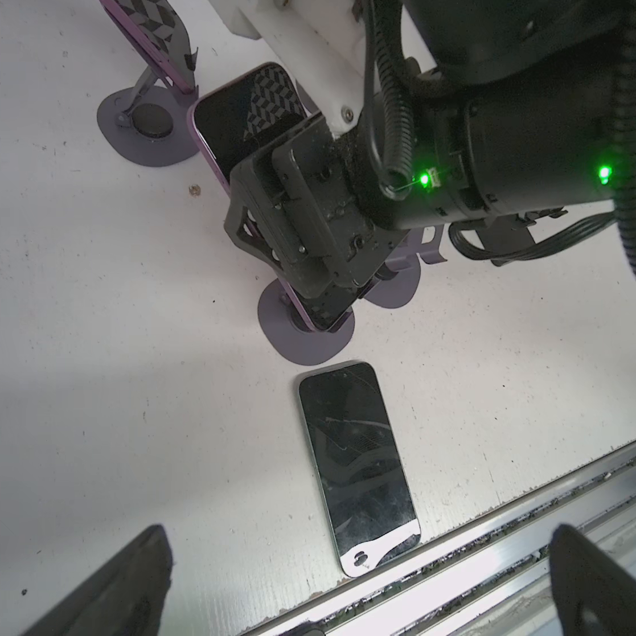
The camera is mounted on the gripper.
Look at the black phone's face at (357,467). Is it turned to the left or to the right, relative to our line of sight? Right
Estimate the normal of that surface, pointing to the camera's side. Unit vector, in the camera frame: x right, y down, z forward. (0.23, -0.30, -0.93)
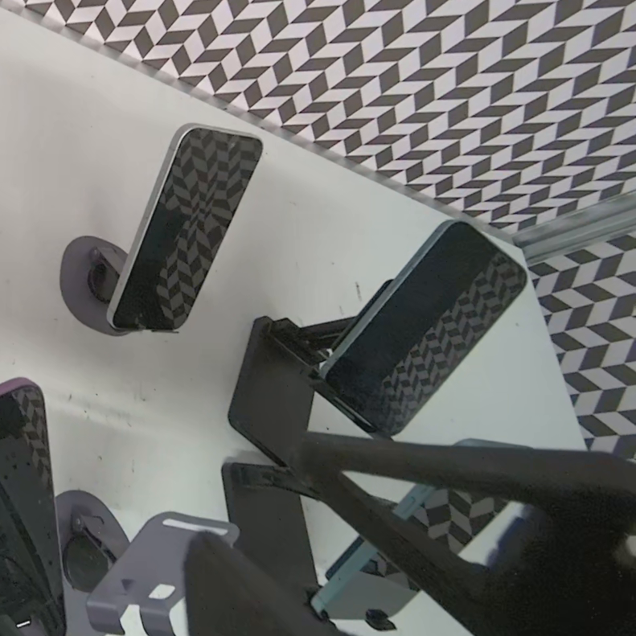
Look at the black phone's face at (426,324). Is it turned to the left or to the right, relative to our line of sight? Right
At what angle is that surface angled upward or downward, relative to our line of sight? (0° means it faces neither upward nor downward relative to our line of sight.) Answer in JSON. {"direction": "down", "degrees": 13}
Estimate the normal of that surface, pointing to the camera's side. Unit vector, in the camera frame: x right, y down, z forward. (0.50, 0.19, -0.85)
